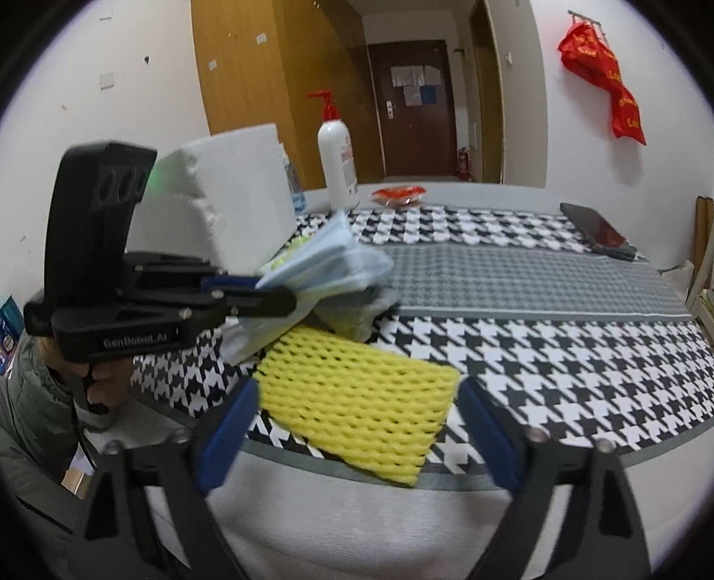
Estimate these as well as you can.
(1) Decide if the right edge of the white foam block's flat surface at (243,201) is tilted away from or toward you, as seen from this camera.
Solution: Away from me.
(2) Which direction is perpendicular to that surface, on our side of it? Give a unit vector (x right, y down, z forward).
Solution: [0.97, 0.02, -0.26]
